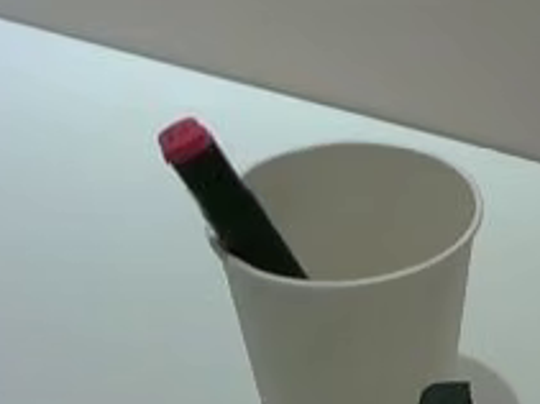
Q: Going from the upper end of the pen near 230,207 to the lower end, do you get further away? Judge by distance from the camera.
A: yes
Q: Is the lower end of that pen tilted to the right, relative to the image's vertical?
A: yes
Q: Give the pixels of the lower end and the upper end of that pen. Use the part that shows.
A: 291,285 and 168,125
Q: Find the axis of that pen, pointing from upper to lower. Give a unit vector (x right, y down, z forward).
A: [0.48, 0.69, 0.54]
